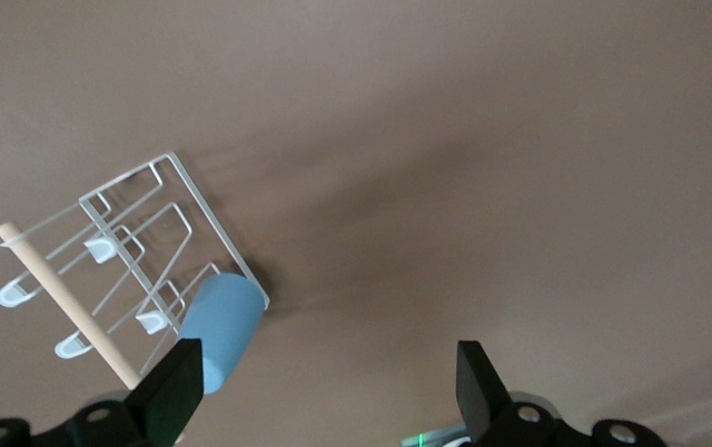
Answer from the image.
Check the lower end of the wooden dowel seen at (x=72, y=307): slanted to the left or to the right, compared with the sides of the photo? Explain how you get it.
Ends: lower (x=136, y=385); upper (x=2, y=224)
Result: To the right
